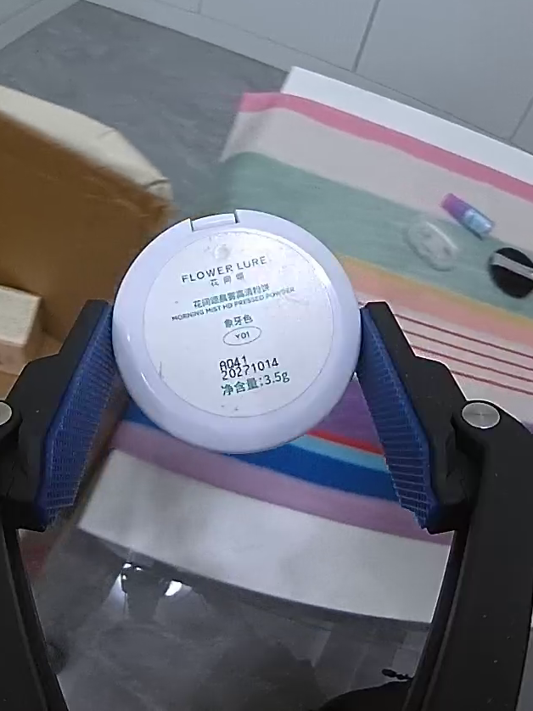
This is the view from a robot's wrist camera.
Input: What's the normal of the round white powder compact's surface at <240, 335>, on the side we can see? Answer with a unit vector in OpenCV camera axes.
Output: (0.10, -0.12, -0.99)
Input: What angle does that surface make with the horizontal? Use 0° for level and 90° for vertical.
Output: 19 degrees
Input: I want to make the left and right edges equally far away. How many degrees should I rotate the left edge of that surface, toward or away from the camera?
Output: turn it away from the camera by 3 degrees
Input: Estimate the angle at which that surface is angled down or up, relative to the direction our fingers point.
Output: up by 41 degrees
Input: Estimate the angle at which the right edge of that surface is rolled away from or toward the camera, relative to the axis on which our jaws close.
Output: away from the camera by 1 degree
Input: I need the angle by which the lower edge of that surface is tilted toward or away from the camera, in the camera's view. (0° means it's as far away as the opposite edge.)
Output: toward the camera by 9 degrees
